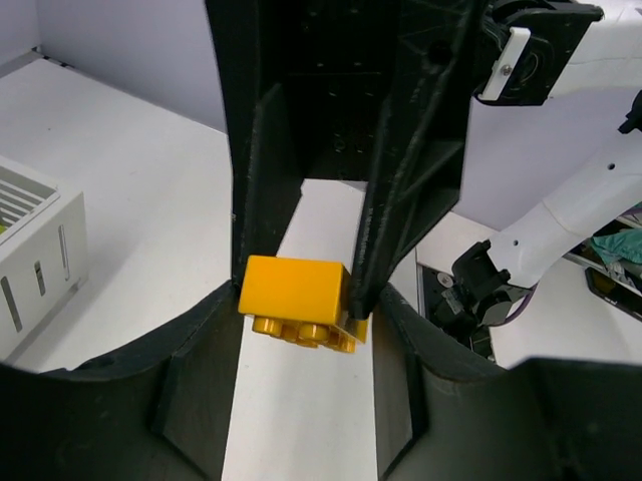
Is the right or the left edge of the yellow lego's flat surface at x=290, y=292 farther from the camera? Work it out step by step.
Normal (right, down, forward): [-0.22, -0.28, -0.93]
Result: left

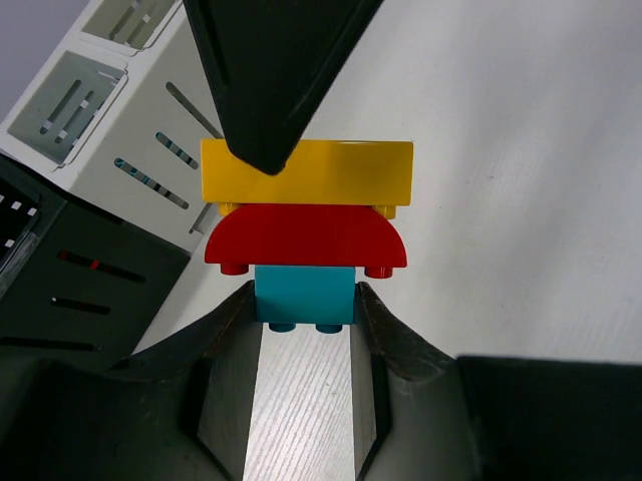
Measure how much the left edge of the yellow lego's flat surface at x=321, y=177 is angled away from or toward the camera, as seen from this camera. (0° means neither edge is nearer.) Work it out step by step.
Normal (right, down, forward): [0.00, 0.10, -0.99]
Result: 0°

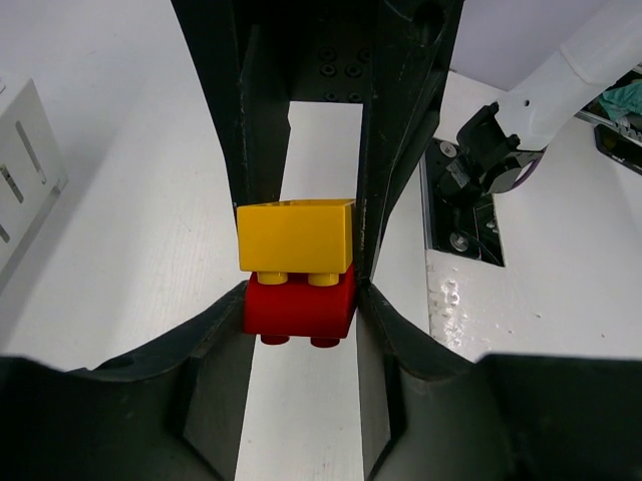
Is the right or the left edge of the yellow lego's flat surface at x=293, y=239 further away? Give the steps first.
Normal (right, down, forward): [-0.14, 0.12, -0.98]
Result: left

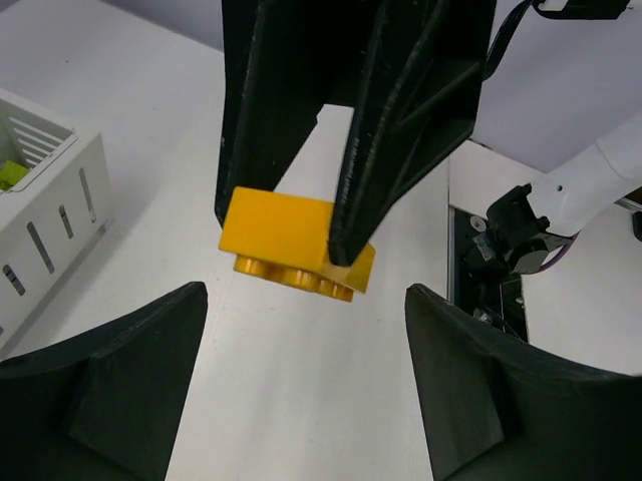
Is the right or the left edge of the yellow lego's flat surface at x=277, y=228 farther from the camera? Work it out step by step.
Normal (right, down, forward): [-0.26, -0.15, -0.95]
Result: left

